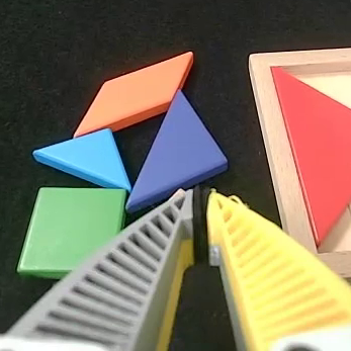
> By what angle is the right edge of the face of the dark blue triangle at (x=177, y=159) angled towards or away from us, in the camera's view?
towards by 2°
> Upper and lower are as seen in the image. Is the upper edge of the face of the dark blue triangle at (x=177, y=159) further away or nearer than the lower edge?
further away
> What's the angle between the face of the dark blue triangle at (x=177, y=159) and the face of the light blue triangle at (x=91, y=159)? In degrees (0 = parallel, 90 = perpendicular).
1°
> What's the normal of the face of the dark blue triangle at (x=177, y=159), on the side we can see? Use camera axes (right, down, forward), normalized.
x=-0.04, y=-0.47, z=-0.88
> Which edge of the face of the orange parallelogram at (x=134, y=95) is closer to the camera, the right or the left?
right
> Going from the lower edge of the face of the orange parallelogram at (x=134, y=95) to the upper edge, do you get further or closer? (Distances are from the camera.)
further
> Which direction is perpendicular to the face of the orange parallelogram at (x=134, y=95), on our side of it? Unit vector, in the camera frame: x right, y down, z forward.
x=-0.09, y=-0.54, z=-0.83
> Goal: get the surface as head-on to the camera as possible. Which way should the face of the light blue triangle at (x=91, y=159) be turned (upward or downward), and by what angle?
turn it down by 31°
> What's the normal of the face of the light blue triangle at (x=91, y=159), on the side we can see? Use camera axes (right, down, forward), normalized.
x=-0.06, y=-0.47, z=-0.88
